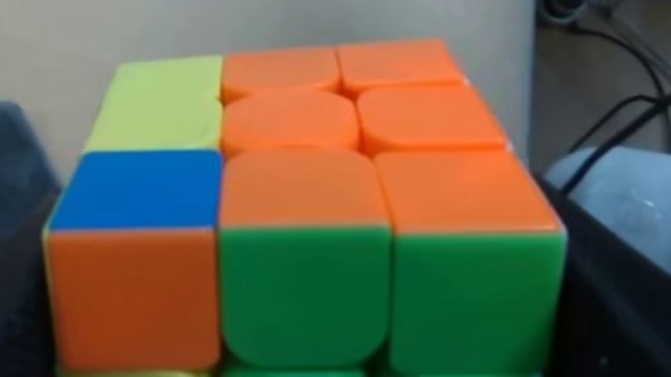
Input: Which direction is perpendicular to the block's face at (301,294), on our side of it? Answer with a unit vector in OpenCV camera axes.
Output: (0.06, 0.49, -0.87)
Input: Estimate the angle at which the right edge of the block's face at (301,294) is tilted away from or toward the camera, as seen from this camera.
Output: away from the camera by 1°
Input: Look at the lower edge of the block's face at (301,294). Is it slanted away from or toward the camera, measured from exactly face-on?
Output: away from the camera
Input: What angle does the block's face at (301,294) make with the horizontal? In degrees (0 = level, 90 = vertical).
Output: 39°
